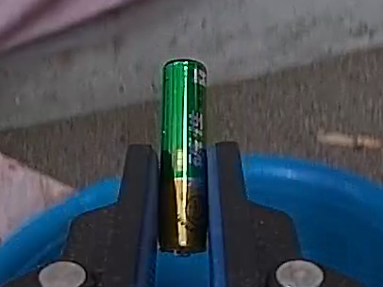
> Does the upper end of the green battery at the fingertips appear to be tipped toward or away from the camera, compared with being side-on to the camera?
Away.
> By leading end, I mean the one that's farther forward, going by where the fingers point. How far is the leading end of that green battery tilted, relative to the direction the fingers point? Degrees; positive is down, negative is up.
-42
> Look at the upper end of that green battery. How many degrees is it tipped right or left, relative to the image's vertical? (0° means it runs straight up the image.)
Left by 1 degree.
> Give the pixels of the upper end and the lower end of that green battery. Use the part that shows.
(182, 59) and (185, 255)
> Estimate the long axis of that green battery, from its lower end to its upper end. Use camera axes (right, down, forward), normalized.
x=-0.02, y=-0.93, z=0.36
